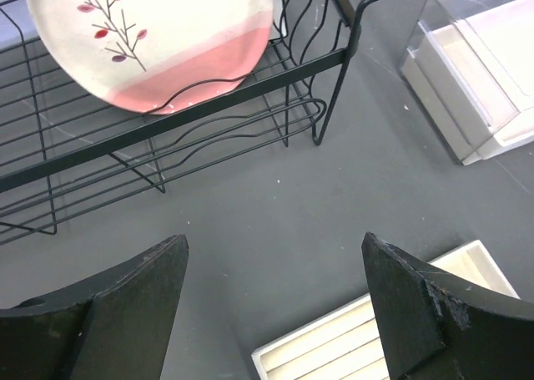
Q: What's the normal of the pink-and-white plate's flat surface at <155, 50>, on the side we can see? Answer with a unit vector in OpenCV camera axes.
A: (0.33, 0.76, -0.55)
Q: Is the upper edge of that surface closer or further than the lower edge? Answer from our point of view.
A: Closer.
